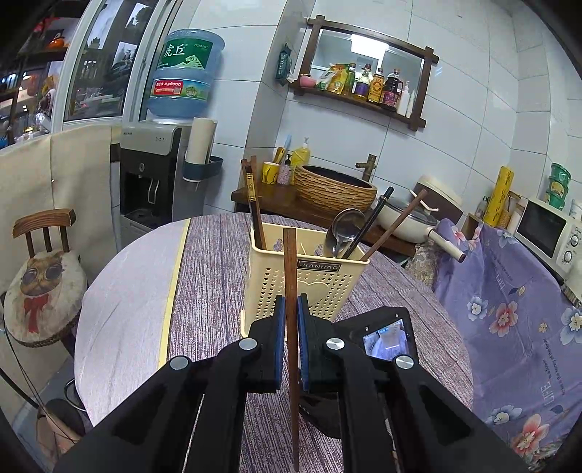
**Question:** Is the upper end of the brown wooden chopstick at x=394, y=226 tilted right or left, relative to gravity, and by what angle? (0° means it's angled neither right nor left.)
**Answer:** Right by 19 deg

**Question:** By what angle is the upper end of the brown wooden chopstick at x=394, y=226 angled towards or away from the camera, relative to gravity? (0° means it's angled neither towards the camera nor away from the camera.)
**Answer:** Away by 15 deg

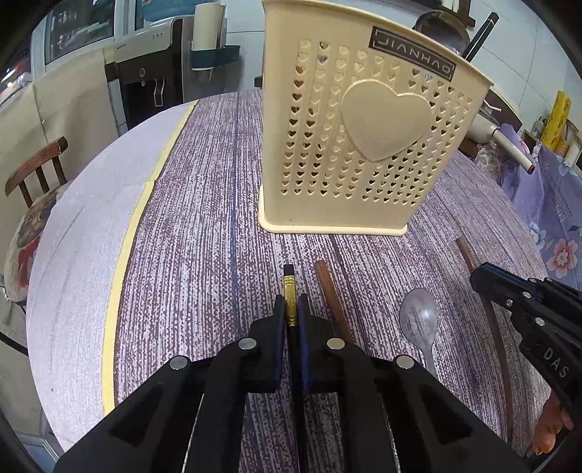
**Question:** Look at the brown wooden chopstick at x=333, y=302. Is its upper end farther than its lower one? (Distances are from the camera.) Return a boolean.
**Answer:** True

